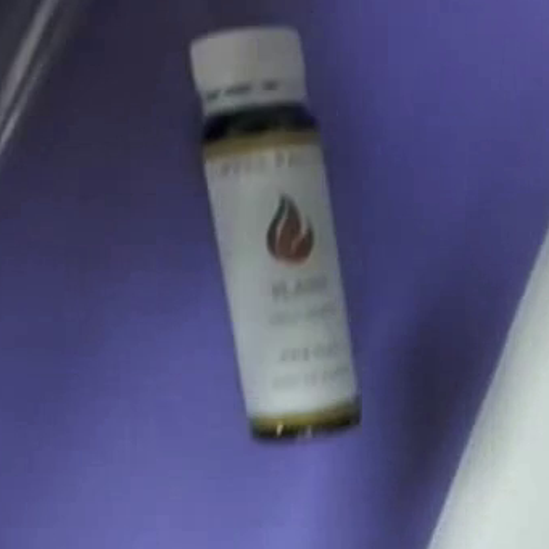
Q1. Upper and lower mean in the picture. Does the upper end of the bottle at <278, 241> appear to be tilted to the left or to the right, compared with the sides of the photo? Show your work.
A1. Ends: upper <240, 29>; lower <312, 435>
Result: Left

